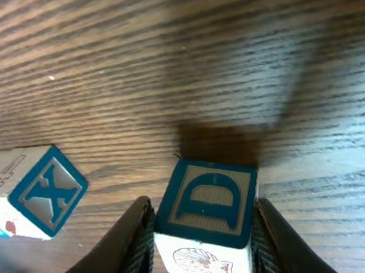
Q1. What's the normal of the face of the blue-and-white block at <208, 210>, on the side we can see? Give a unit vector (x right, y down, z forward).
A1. (-0.19, -0.68, -0.71)

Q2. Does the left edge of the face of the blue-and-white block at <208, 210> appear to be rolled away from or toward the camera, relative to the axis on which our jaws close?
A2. away

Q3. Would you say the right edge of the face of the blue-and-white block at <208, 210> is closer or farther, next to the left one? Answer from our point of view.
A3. closer

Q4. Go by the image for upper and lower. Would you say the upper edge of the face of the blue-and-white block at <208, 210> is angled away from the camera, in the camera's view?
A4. yes

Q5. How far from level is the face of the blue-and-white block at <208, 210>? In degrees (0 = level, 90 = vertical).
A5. 88 degrees

